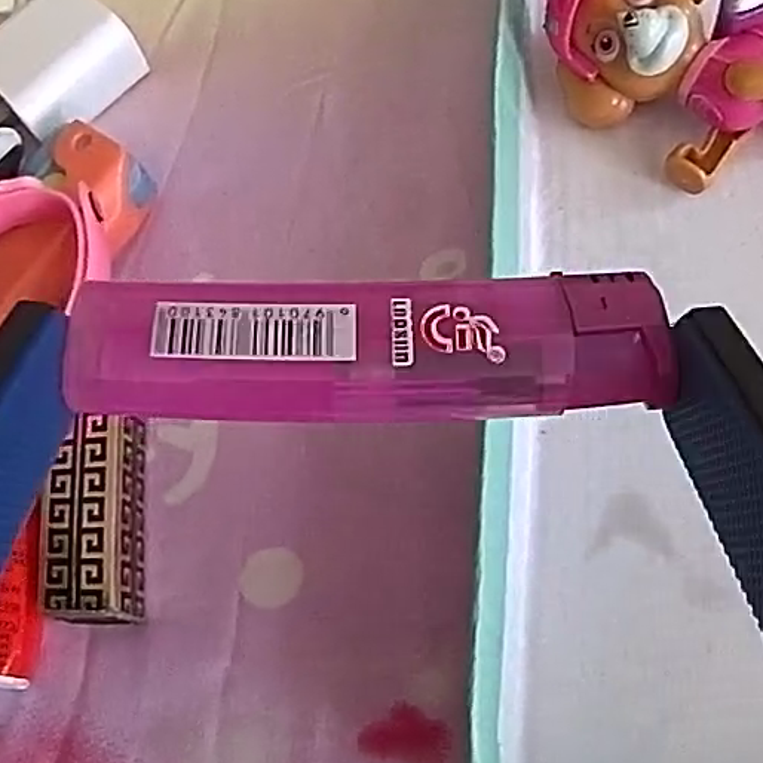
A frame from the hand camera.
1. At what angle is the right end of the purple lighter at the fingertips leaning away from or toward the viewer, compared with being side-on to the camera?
Away by 2 deg
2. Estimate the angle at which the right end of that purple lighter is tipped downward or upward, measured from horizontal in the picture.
Up by 2 deg
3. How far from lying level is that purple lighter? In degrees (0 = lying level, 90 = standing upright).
13 deg
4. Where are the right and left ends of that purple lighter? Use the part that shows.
(x=673, y=334) and (x=64, y=354)
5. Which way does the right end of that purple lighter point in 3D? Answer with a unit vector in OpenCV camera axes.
(1.00, -0.04, 0.04)
